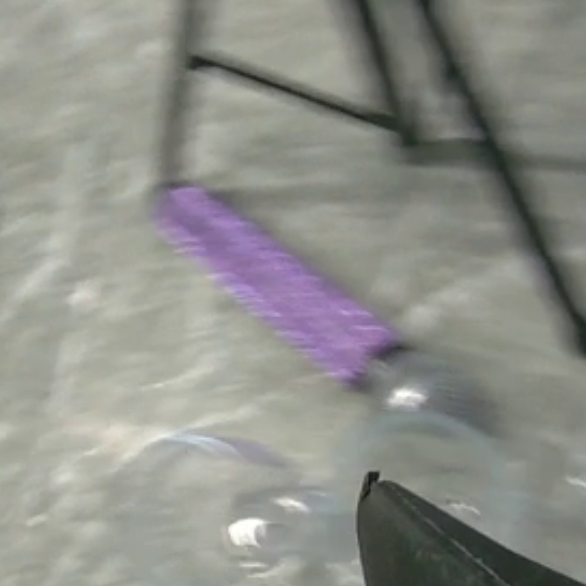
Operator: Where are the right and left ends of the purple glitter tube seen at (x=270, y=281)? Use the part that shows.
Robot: (x=378, y=372) and (x=163, y=191)
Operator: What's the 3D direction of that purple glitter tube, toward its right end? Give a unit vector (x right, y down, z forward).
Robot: [0.68, 0.58, -0.45]
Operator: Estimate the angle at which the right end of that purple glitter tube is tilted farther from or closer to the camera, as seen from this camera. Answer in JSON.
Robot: {"direction": "closer", "degrees": 29}
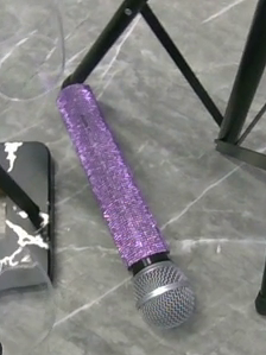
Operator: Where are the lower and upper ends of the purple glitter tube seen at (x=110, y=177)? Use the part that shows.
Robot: (x=148, y=261) and (x=68, y=85)
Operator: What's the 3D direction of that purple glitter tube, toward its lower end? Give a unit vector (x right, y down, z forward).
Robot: [0.39, 0.82, -0.41]
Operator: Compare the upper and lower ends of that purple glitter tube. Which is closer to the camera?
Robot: Lower.
